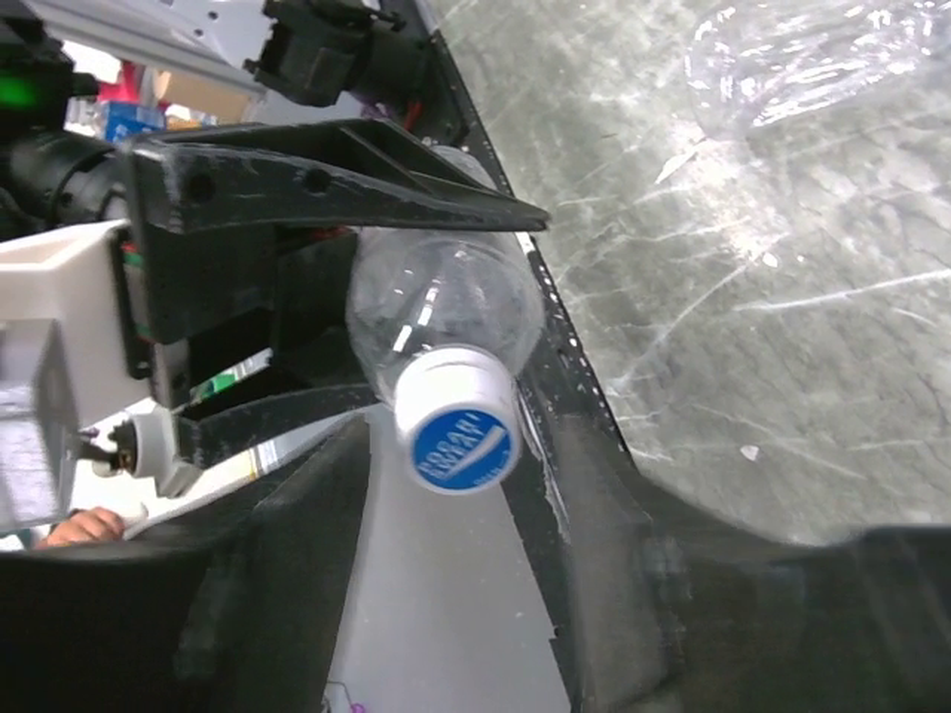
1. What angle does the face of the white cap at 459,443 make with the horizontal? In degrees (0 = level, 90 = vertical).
53 deg
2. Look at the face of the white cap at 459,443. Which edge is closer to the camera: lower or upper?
The upper edge
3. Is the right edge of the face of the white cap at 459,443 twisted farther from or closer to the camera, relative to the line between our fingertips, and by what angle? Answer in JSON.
{"direction": "farther", "degrees": 2}
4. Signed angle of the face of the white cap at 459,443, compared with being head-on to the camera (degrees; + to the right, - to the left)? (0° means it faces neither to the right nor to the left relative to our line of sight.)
-1
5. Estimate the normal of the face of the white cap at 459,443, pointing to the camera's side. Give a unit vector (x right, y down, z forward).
[0.01, 0.43, -0.90]
